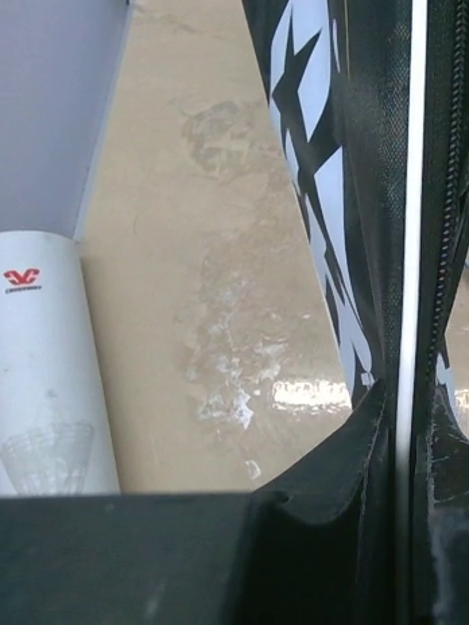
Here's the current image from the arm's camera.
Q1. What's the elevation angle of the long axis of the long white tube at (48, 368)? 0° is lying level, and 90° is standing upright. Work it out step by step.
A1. Ends: upper (35, 232); lower (62, 506)
Axis, lower to upper (right, down, forward): (-0.18, -0.92, 0.35)
Up: (-0.31, -0.28, -0.91)
Result: 0°

